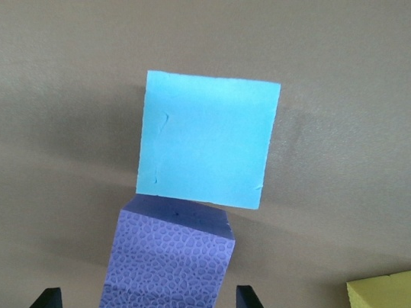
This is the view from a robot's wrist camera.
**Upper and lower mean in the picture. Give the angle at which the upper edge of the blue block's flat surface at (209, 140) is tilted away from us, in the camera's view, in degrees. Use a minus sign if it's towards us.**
-1

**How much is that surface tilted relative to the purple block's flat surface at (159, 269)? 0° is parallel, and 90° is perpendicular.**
3 deg

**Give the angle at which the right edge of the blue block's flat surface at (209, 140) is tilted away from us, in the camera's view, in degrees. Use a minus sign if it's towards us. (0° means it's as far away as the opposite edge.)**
1

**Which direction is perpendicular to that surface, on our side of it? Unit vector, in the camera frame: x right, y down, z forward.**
[0.00, 0.06, -1.00]

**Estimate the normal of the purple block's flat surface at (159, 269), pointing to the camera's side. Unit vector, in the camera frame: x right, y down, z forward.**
[0.05, 0.05, -1.00]

